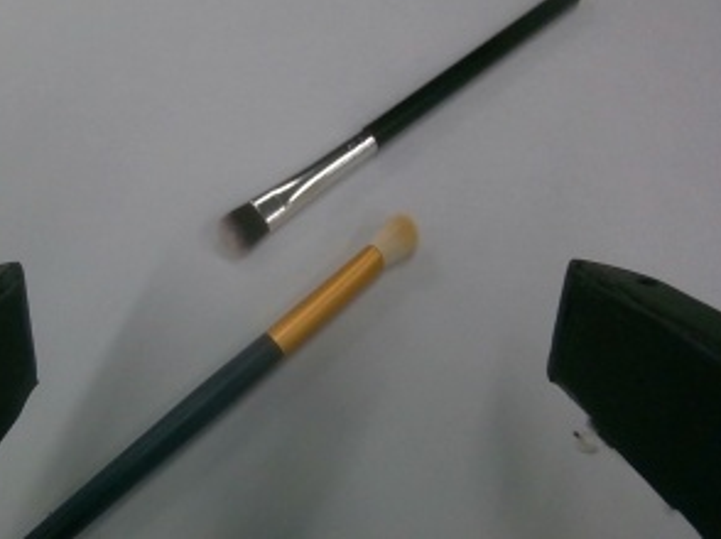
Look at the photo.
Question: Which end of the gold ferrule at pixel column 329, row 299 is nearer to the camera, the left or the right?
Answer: the left end

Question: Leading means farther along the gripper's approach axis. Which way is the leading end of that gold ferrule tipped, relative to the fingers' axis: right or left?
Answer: right

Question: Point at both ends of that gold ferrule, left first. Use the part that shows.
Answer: column 277, row 344 and column 381, row 254

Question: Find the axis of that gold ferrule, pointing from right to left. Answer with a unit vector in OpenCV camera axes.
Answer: [-0.69, 0.61, -0.38]

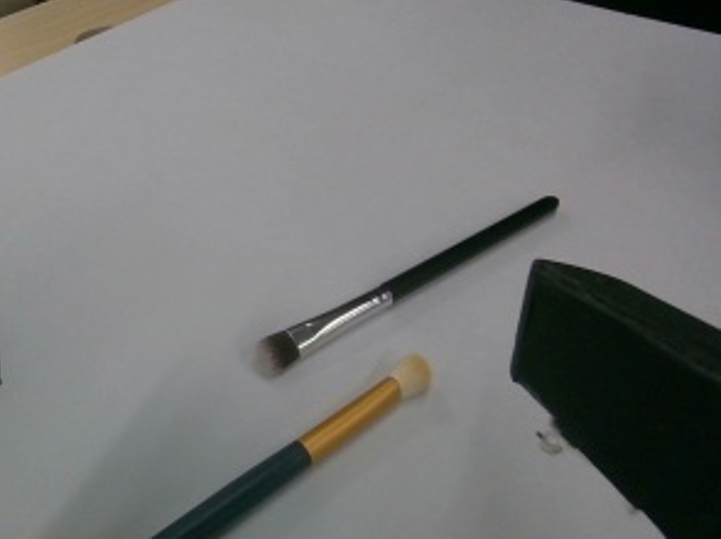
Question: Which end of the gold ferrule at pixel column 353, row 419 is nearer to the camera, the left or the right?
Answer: the left end

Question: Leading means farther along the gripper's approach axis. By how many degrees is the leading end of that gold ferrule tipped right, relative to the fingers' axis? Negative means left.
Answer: 59

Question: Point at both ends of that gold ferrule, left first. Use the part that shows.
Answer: column 307, row 451 and column 400, row 385

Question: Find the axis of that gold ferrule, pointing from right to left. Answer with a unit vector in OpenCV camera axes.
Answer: [-0.69, 0.41, -0.59]

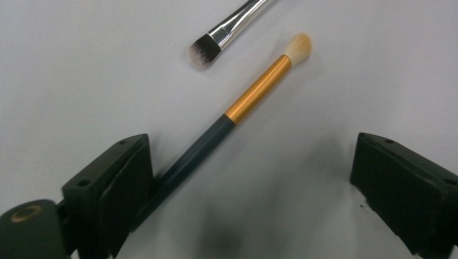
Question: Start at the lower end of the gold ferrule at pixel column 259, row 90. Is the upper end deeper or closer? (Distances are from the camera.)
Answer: deeper

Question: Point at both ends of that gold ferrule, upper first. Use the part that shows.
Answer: column 289, row 59 and column 231, row 119

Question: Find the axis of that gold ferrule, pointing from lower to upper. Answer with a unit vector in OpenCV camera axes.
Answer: [0.69, -0.72, 0.08]

